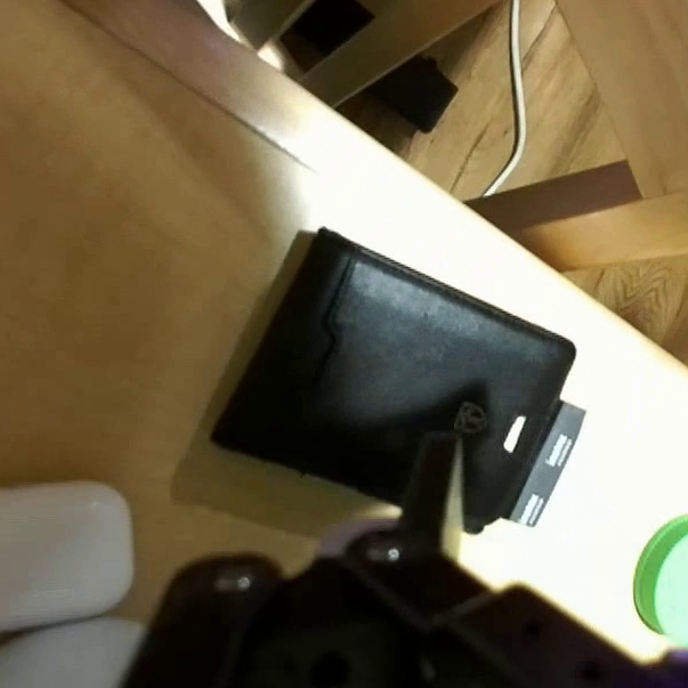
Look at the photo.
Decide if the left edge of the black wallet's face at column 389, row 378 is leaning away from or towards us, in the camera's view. Towards
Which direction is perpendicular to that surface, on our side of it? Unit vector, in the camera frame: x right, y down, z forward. x=0.27, y=0.18, z=-0.95
